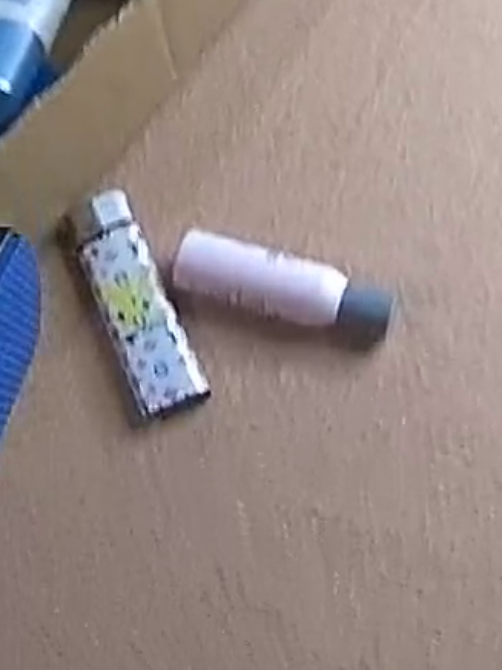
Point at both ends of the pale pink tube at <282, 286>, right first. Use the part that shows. <390, 320> and <174, 249>
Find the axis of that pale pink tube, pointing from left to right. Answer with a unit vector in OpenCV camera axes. (0.93, 0.32, -0.15)
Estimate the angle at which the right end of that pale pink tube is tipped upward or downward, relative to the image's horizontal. downward by 18°
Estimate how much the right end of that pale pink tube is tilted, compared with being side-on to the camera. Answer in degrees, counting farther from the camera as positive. -8
